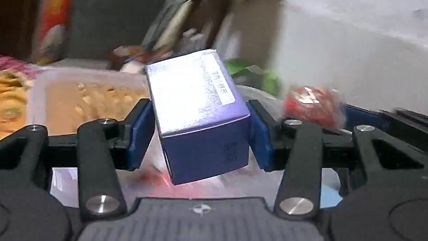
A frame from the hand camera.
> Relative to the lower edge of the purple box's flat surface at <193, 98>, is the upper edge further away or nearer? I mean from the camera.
further away
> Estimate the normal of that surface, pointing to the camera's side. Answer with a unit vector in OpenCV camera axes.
(-0.05, -0.61, -0.79)
